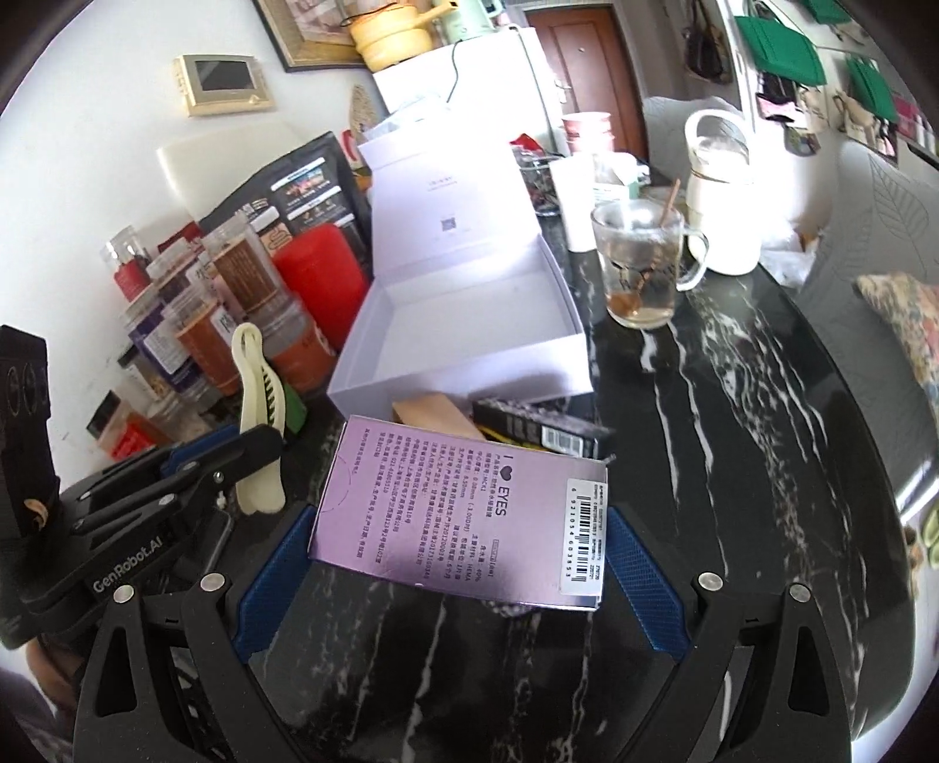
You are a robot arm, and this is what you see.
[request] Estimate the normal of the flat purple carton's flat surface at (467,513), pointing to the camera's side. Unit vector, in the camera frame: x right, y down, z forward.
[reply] [0.02, -0.52, -0.85]
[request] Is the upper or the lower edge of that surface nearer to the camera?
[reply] the lower edge
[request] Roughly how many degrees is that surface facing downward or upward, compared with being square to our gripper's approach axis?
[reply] upward by 43°
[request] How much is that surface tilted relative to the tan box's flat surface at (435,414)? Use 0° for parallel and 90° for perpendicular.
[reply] 28°
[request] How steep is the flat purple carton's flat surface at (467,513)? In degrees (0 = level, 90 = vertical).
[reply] 23°
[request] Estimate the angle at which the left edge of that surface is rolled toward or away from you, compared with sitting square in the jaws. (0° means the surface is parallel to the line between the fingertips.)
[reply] 0°
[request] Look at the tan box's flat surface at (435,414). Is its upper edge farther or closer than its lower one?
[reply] farther
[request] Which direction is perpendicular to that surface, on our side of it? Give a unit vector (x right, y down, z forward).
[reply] [0.04, -0.86, -0.51]
